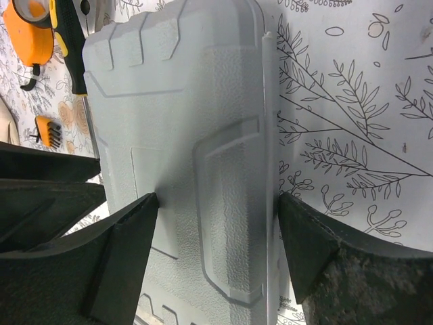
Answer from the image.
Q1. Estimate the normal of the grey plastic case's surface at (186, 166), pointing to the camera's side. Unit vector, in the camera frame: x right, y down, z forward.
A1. x=-0.59, y=0.23, z=-0.77

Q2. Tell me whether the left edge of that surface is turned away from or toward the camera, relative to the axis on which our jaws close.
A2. Away from the camera.

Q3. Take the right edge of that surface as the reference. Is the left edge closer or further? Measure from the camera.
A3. Further.

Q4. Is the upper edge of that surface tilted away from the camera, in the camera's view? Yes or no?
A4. No.

